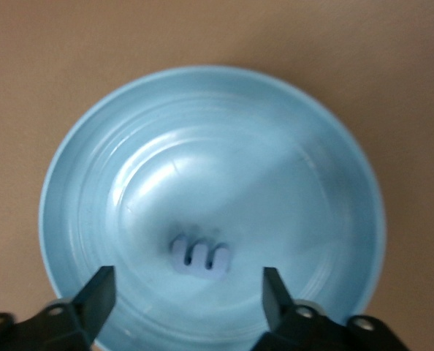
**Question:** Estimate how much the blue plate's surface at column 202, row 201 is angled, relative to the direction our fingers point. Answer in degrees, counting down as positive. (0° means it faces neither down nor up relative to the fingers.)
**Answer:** 7

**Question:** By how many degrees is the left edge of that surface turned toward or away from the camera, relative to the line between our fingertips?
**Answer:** Away by 4 deg

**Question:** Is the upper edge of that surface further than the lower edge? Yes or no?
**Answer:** No

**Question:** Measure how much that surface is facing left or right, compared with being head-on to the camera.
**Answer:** Left by 5 deg

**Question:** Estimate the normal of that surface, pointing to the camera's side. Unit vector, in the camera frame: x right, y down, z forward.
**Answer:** (-0.04, 0.20, -0.98)

